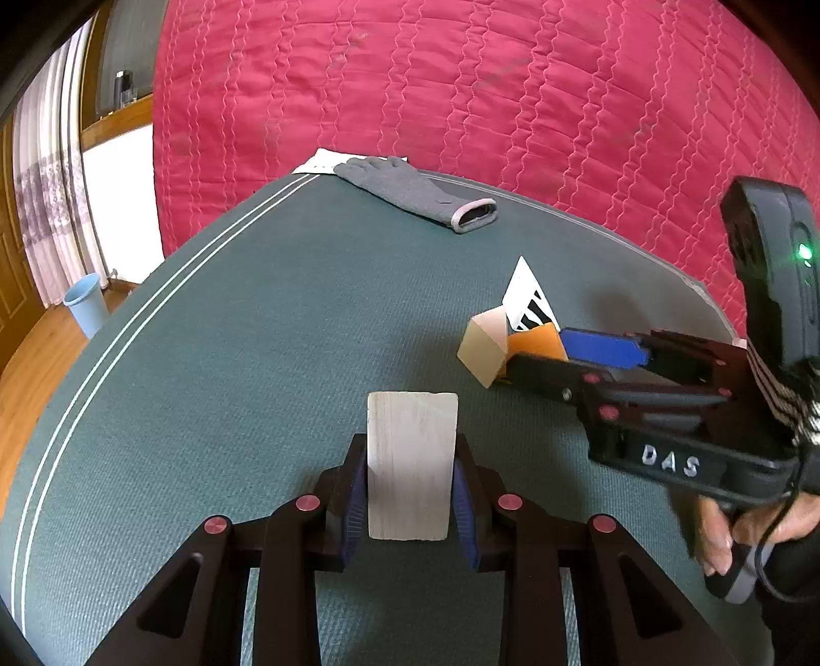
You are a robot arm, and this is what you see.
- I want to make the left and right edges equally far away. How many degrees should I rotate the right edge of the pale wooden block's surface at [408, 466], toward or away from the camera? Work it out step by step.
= Normal (right, down, forward): x=-0.01, y=-0.02, z=-1.00
Result: Turn it 1° away from the camera
